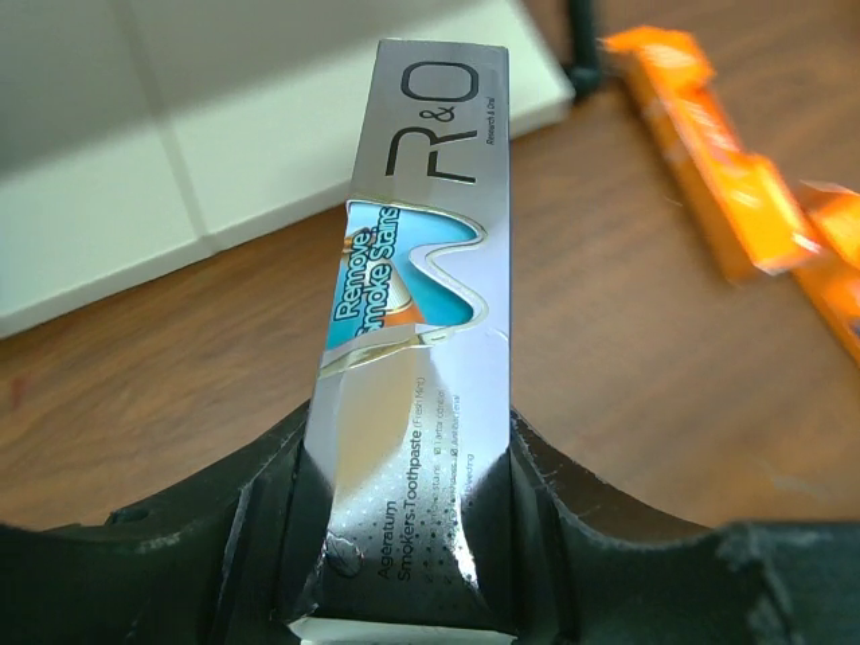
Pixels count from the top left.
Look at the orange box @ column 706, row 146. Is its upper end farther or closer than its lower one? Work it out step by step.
Ends: upper column 635, row 15; lower column 775, row 275
Axis, lower to upper (right, down, forward): x=-0.33, y=-0.91, z=0.23
Result: Farther
